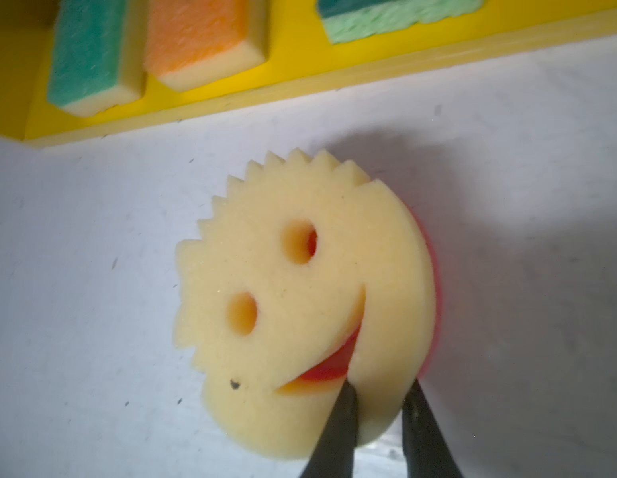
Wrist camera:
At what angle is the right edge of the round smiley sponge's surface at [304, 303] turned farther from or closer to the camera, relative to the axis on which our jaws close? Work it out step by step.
Normal (right, down, forward): (-0.57, -0.10, -0.82)
Line between the fingertips: (0.97, 0.00, -0.25)
Result: 20 degrees closer
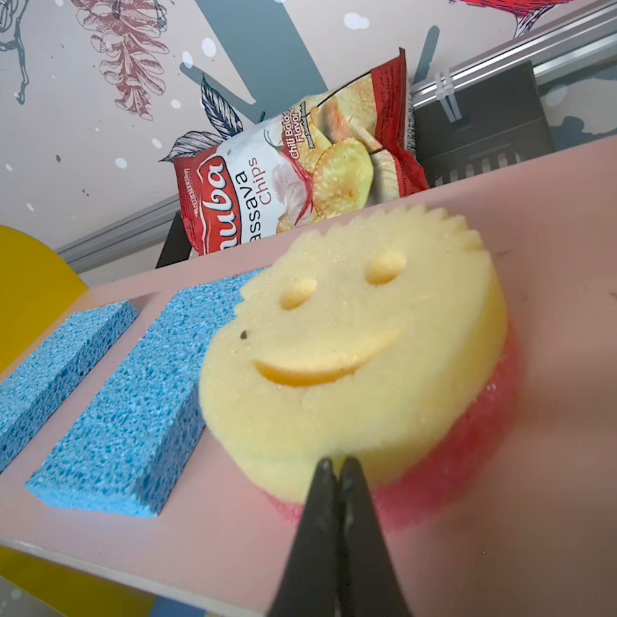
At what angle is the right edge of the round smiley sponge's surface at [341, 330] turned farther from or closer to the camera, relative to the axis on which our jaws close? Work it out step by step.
Normal (right, down, forward): (-0.41, -0.71, -0.57)
Line between the fingertips: (1.00, 0.00, -0.06)
Result: 22 degrees closer
